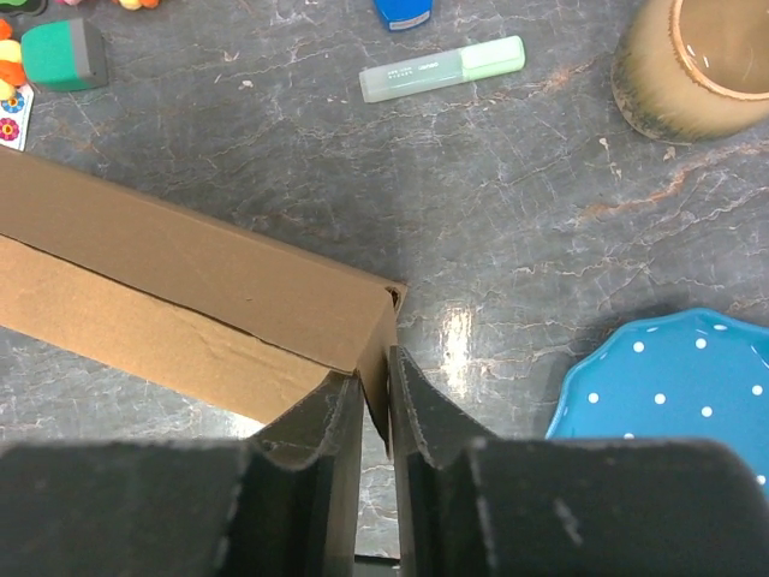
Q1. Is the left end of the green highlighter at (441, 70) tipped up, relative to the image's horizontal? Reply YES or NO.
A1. NO

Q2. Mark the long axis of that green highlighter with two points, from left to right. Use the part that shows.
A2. (362, 88) and (524, 51)

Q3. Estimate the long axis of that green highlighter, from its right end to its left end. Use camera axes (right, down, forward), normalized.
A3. x=-0.98, y=0.18, z=0.09

